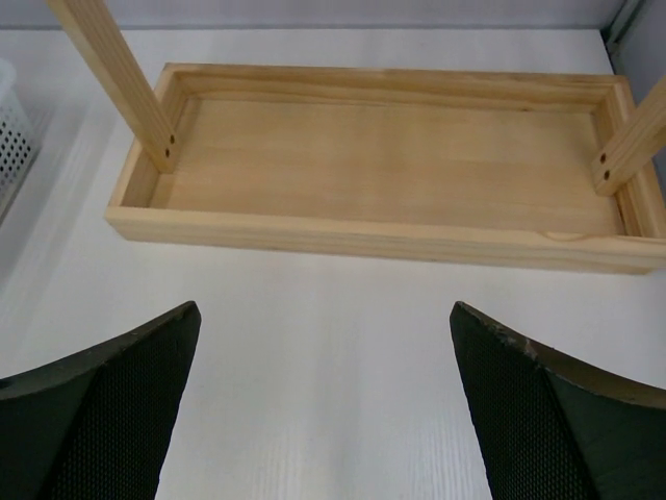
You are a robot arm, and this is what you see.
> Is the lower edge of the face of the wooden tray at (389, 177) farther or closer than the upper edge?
Closer.
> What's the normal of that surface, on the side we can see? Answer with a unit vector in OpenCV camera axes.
[-0.05, -0.45, -0.89]
